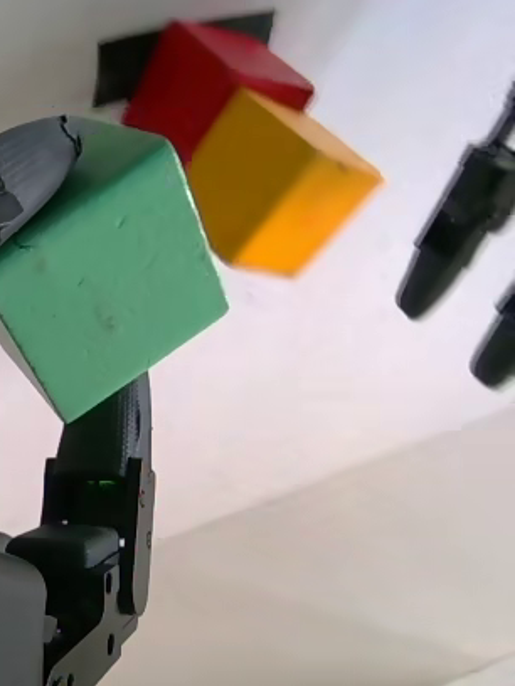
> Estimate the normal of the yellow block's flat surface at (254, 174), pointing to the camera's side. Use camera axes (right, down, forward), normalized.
(-0.57, 0.00, -0.82)
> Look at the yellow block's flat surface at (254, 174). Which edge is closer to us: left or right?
The right edge.
